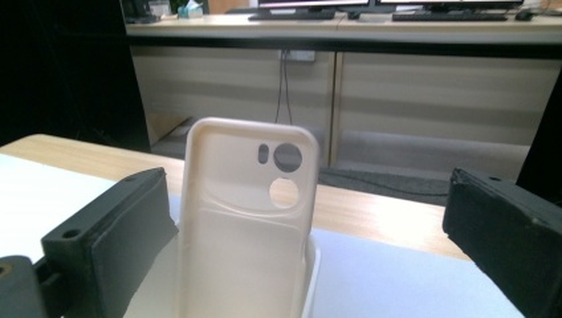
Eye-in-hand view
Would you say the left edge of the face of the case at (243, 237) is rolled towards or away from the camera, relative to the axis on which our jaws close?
away
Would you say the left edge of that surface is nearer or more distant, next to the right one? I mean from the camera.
more distant
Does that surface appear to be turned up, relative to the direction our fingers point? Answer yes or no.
yes
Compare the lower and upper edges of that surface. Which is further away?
lower
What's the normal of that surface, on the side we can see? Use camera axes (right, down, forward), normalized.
[-0.23, 0.07, -0.97]
